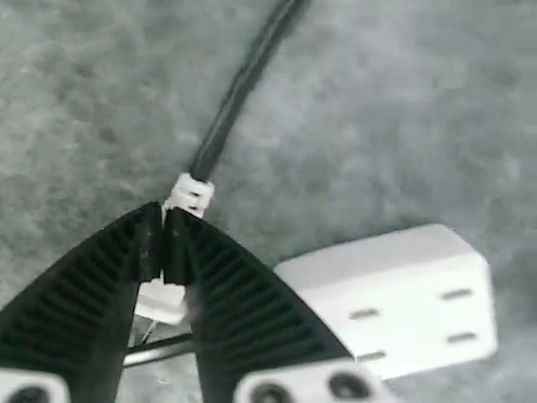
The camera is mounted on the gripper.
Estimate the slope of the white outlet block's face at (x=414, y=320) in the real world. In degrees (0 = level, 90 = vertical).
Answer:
5 degrees
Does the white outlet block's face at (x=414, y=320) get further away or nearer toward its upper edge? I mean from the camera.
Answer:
nearer
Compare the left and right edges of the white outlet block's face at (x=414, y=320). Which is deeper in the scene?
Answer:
right
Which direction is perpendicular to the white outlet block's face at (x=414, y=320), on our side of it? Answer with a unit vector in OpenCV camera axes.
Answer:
[0.10, 0.38, -0.92]
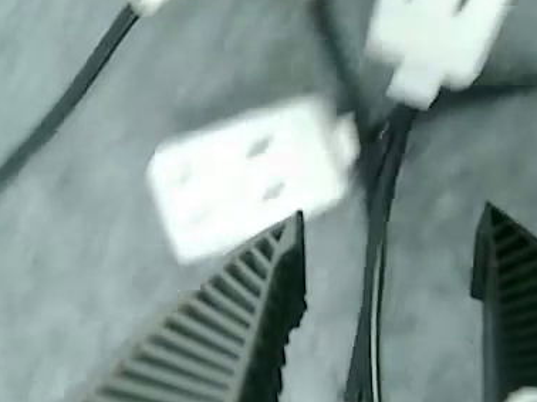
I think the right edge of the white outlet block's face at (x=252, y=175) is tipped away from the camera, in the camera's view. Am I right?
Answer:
no
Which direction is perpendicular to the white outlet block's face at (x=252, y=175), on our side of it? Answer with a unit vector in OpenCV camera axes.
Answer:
[-0.35, 0.13, -0.93]
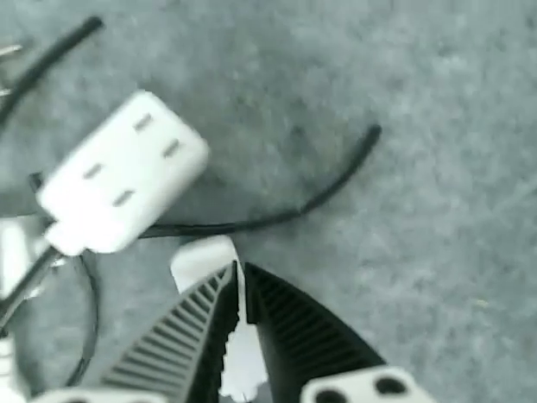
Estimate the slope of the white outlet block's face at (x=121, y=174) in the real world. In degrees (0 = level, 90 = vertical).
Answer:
4 degrees
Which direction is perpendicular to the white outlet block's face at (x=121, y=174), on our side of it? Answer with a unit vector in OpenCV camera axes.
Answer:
[0.03, 0.04, -1.00]
